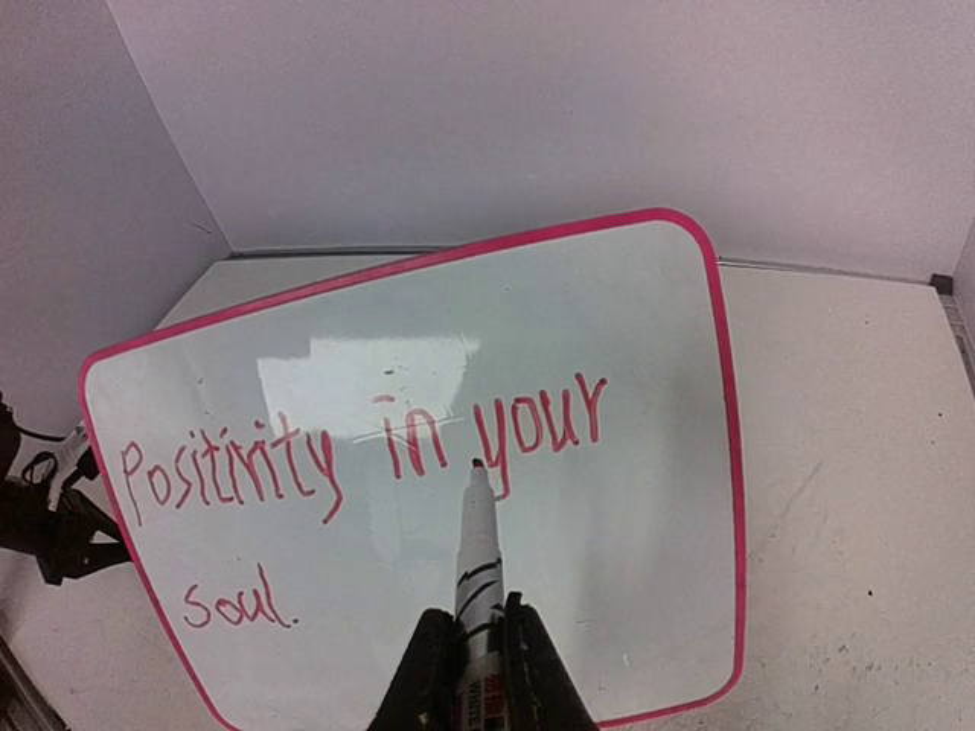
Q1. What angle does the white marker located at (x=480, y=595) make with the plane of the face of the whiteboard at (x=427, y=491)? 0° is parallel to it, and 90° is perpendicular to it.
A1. 77 degrees

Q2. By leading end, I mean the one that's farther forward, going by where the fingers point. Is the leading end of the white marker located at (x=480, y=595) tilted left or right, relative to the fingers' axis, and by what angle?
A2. right by 1 degree

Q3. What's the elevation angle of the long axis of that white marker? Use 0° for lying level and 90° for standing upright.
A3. 24 degrees

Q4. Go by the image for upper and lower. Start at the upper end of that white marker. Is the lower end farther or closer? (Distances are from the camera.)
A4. closer

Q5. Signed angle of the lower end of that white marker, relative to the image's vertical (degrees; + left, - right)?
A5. 0

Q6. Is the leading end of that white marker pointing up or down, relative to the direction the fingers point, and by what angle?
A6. down by 5 degrees

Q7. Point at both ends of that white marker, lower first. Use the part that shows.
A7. (x=480, y=730) and (x=481, y=460)

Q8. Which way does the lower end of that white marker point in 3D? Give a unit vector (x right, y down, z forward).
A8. [0.01, 0.36, -0.93]

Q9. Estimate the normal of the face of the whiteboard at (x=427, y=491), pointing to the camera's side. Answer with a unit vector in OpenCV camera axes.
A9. [-0.06, 0.15, -0.99]

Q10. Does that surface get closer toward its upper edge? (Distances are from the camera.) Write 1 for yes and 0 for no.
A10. 1

